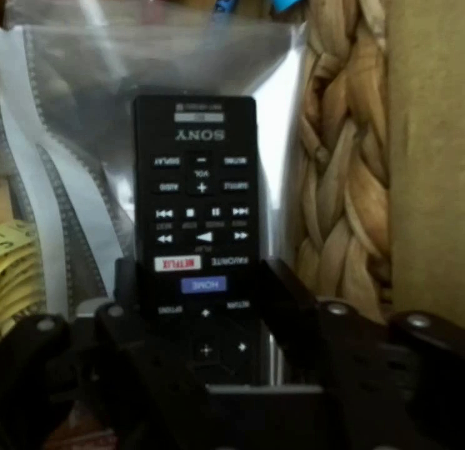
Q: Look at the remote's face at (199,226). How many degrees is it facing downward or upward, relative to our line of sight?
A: 2 degrees up.
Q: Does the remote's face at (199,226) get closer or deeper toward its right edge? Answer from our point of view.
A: Deeper.
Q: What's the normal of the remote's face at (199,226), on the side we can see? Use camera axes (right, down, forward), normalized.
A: x=0.43, y=-0.03, z=-0.90
